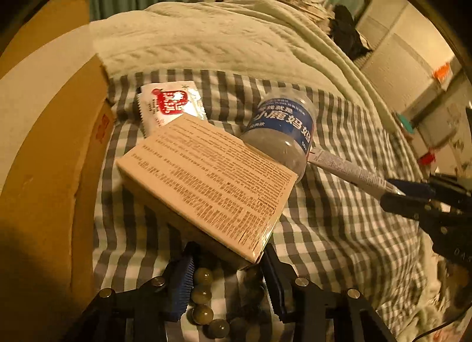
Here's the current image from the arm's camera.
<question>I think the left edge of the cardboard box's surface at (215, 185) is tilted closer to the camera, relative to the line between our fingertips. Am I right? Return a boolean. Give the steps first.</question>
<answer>Normal (right, down, forward): (0.25, -0.62, -0.74)
Line between the fingertips: (1.00, 0.01, 0.04)
Result: true</answer>
